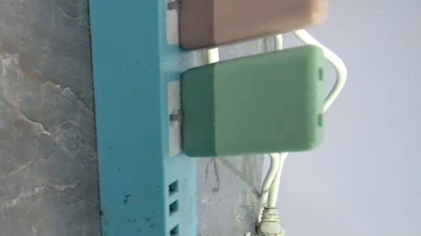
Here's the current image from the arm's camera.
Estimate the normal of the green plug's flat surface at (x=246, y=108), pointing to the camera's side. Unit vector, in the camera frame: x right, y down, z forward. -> x=-0.24, y=0.08, z=-0.97
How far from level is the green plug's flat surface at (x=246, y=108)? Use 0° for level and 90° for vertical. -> 89°
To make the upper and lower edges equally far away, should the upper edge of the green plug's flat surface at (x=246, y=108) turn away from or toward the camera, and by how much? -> Turn it 4° away from the camera
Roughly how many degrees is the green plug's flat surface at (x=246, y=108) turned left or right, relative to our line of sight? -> 11° left
